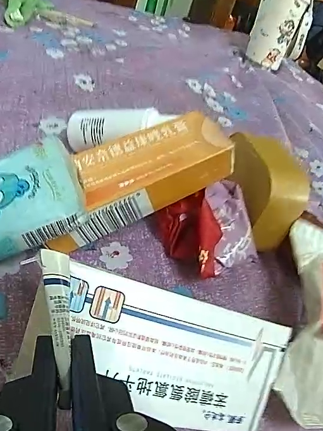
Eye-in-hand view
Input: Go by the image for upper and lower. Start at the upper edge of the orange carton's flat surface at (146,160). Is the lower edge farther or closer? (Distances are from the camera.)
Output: closer
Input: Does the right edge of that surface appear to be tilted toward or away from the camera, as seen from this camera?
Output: toward the camera
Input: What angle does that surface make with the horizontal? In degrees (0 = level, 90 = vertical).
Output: 31 degrees
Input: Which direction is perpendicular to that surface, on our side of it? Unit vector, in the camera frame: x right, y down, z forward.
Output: (-0.16, -0.66, -0.73)
